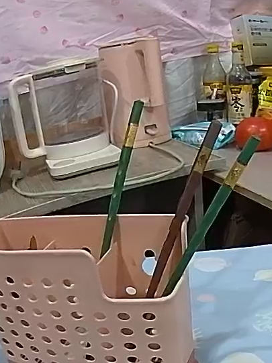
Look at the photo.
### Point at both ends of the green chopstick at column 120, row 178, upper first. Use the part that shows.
column 139, row 100 and column 103, row 258

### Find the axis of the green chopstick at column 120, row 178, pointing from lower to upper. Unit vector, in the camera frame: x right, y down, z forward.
(0.21, -0.98, 0.01)

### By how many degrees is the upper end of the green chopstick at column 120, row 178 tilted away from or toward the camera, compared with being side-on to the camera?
0 deg

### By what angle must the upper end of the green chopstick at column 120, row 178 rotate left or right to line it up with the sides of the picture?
turn it left by 13 deg

